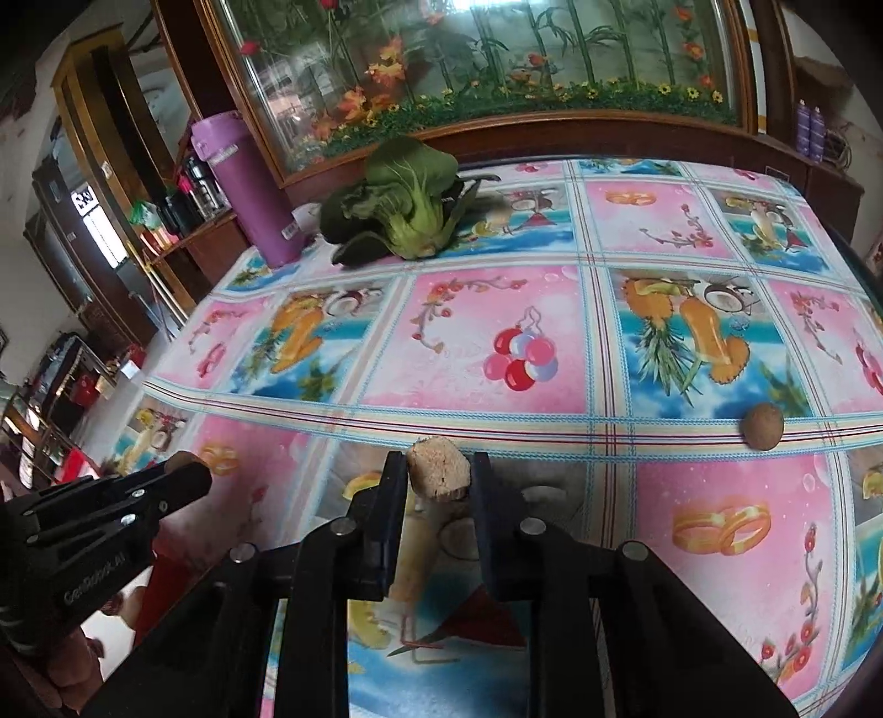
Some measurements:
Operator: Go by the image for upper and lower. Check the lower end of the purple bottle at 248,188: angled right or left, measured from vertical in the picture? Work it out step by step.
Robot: Ends: lower 290,264; upper 211,112
Result: right
